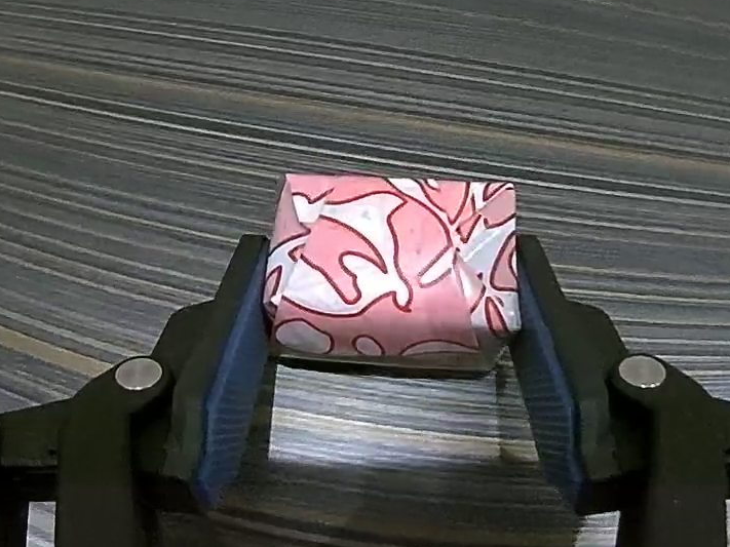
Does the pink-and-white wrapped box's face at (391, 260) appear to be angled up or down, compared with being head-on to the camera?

up

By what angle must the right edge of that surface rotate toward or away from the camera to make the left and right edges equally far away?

0 degrees

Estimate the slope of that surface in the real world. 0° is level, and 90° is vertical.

4 degrees

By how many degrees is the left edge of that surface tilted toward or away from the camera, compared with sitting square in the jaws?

away by 1 degree

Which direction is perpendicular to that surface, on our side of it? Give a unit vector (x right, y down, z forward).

x=-0.03, y=-0.36, z=-0.93

